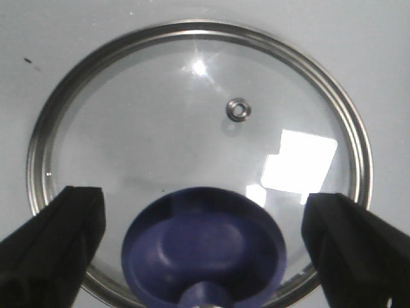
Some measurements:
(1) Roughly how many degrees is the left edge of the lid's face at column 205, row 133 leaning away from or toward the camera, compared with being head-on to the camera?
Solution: Toward the camera by 1 degree
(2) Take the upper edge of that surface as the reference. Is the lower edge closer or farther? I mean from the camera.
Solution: Farther
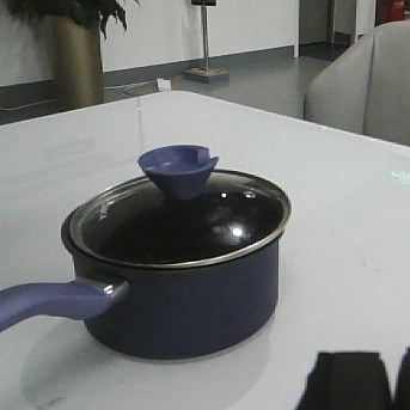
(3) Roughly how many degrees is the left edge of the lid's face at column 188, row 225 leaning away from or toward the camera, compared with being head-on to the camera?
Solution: Away from the camera by 4 degrees
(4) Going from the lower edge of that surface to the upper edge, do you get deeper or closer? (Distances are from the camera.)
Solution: Deeper
